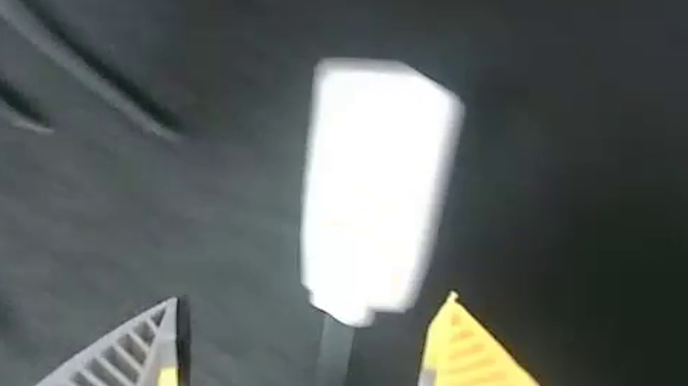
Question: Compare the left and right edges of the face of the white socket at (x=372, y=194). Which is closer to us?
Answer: the left edge

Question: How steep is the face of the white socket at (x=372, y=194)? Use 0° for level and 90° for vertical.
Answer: 1 degree

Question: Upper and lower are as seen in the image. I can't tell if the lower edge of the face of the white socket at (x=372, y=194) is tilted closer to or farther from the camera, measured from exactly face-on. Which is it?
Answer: farther

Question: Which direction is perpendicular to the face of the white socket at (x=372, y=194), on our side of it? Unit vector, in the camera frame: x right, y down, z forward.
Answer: x=0.10, y=0.25, z=-0.96

